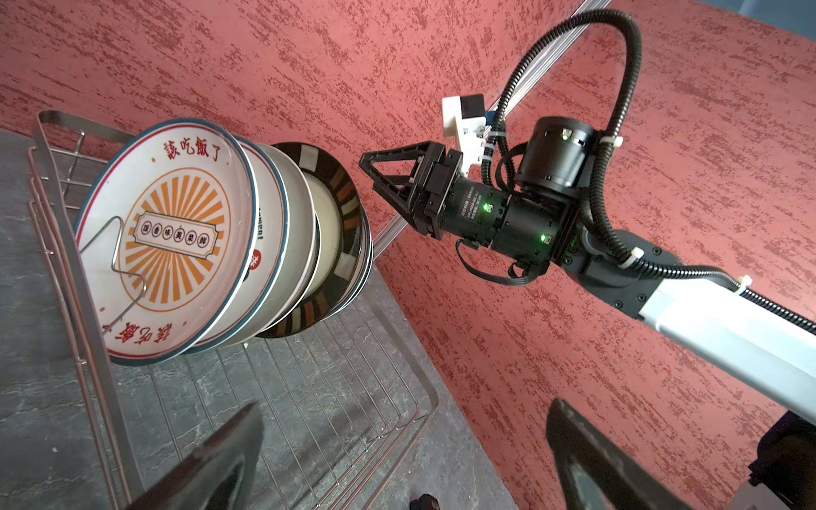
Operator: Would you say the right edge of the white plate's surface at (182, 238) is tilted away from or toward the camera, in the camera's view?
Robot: Toward.
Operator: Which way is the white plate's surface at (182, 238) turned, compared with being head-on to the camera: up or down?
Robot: Up.
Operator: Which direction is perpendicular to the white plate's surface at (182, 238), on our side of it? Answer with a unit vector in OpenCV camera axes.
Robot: x=-0.23, y=-0.19, z=-0.95
